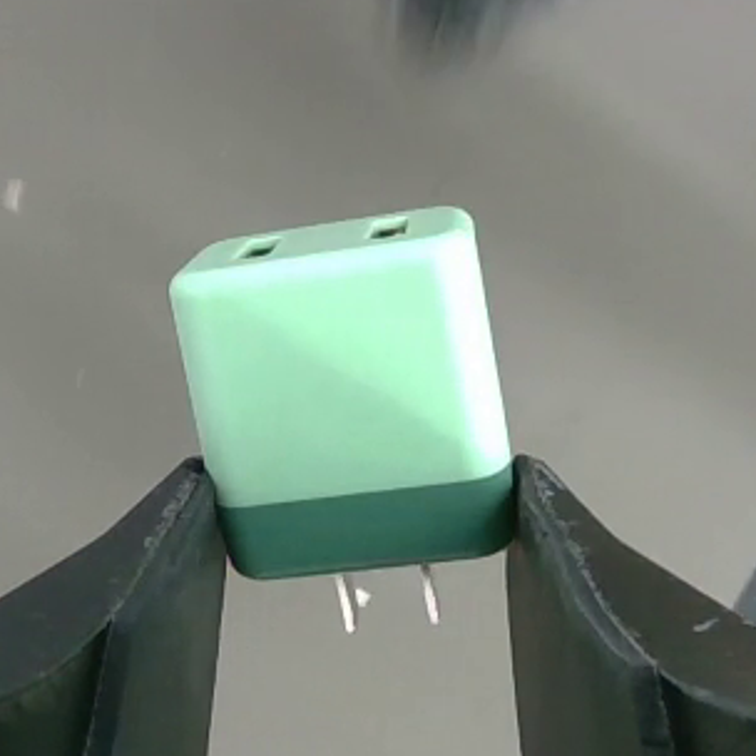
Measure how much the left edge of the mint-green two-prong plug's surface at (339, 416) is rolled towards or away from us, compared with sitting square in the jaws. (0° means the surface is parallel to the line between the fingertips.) away by 2°
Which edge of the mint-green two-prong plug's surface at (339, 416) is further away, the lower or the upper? lower
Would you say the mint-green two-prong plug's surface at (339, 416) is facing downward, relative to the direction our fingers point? no
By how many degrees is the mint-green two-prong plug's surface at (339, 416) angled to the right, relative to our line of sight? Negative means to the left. -4
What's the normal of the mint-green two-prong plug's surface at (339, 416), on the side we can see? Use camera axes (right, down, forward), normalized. (-0.03, 0.27, -0.96)
